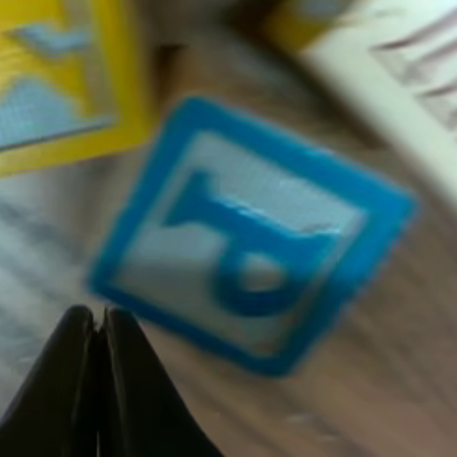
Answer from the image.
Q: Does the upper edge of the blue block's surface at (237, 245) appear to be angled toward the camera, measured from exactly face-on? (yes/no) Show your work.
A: Normal (right, down, forward): x=0.10, y=0.37, z=-0.92
Result: Yes.
